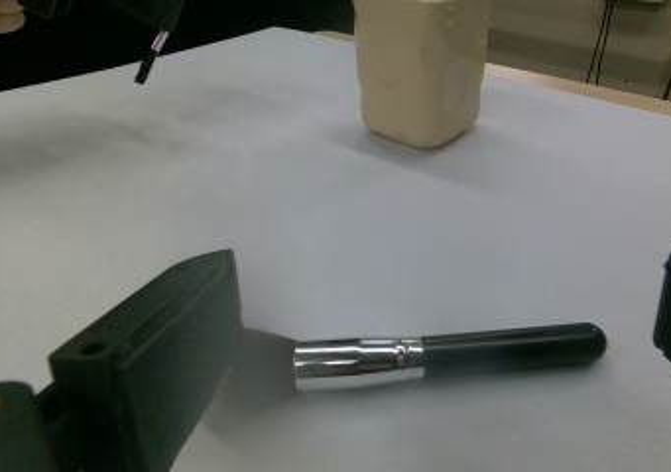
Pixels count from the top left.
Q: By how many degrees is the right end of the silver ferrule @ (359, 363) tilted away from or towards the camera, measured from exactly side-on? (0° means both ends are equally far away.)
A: 2 deg towards the camera
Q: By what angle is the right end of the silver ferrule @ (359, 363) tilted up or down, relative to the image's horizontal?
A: 4 deg up
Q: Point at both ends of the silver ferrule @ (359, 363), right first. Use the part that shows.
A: (422, 358) and (294, 368)
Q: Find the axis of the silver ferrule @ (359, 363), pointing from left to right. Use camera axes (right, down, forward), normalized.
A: x=1.00, y=-0.05, z=-0.07
